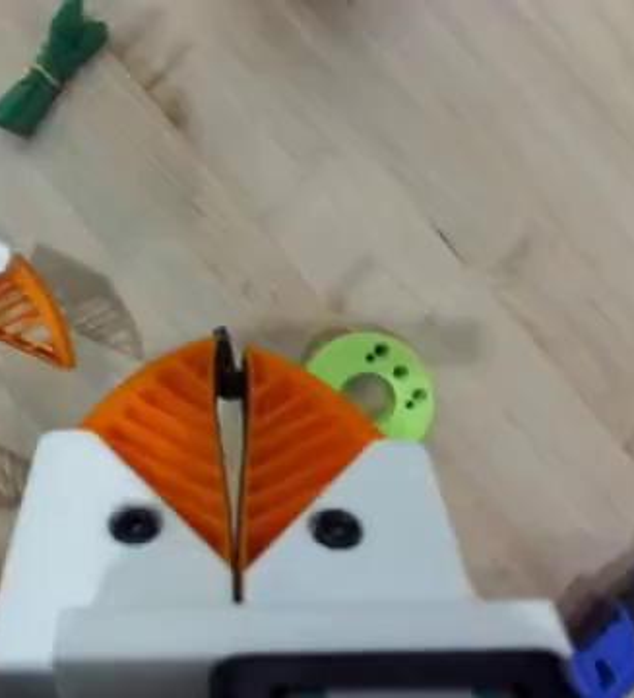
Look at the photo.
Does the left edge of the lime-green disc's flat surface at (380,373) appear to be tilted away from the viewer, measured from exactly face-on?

No

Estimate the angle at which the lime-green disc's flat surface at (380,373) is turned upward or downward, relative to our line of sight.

5 degrees down

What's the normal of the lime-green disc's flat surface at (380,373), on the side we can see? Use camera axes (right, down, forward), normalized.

(0.10, 0.05, -0.99)

